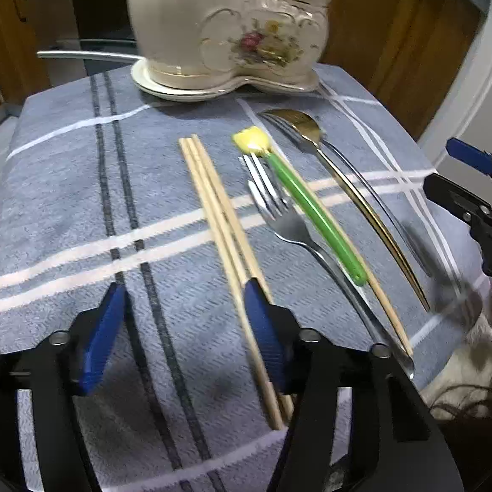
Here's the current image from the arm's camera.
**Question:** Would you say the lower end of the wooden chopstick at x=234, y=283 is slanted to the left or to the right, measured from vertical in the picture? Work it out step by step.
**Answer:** Ends: lower x=275, y=430; upper x=185, y=136
Result: right

